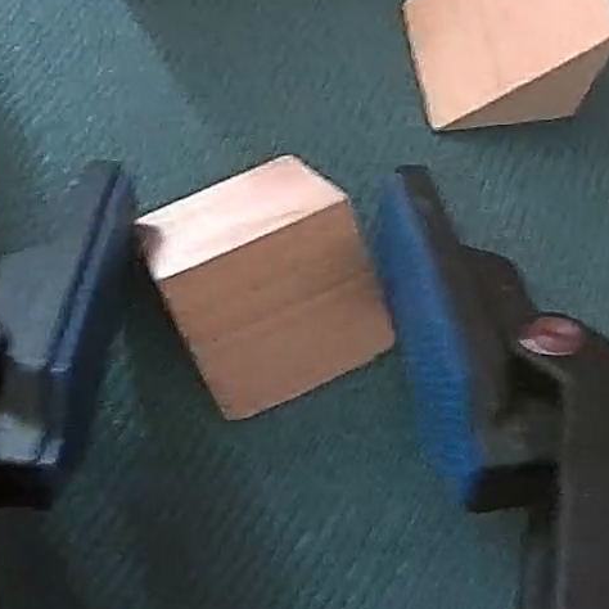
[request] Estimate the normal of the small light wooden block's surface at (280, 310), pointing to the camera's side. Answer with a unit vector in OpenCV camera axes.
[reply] x=0.32, y=0.39, z=-0.86
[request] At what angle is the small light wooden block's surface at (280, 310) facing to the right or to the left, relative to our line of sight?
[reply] 19 degrees to the right
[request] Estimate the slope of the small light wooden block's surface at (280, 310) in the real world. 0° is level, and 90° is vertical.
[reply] 44 degrees
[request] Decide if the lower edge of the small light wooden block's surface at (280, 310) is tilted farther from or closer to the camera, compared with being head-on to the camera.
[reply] farther from the camera
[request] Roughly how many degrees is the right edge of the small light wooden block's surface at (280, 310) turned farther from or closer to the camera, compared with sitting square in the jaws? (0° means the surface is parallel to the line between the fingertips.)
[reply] 15 degrees farther from the camera
